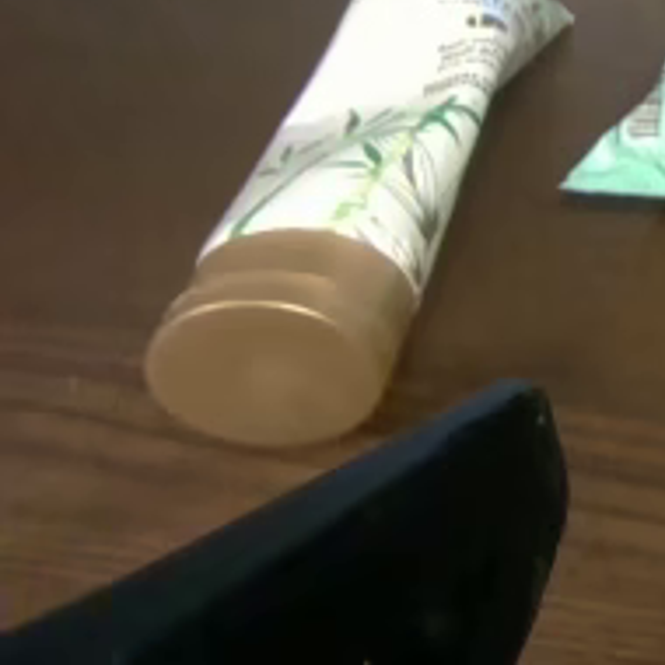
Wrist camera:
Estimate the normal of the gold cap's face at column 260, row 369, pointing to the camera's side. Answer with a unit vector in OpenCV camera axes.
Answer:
[-0.35, 0.65, -0.68]
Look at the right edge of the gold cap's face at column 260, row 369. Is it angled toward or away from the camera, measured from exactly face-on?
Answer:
Toward the camera.
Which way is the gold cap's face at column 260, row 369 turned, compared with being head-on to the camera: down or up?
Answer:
Down.
